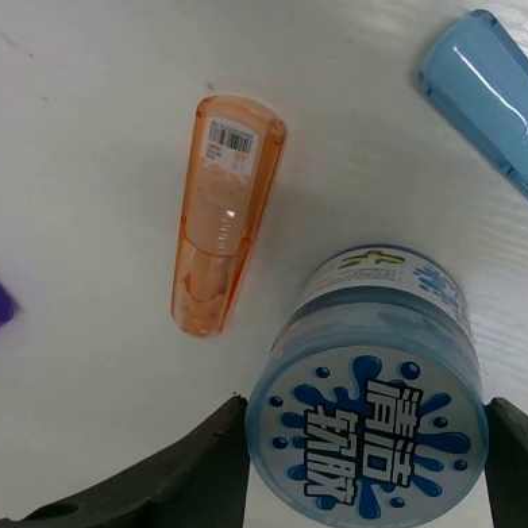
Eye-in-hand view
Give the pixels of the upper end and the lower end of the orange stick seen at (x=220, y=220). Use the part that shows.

(x=249, y=100) and (x=192, y=335)

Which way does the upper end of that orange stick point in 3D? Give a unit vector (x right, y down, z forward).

[0.26, -0.86, -0.45]

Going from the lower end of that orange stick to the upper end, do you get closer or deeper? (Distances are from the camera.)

closer

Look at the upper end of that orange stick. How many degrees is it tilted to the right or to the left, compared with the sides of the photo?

14 deg to the right

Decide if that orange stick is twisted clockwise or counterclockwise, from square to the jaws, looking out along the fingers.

clockwise

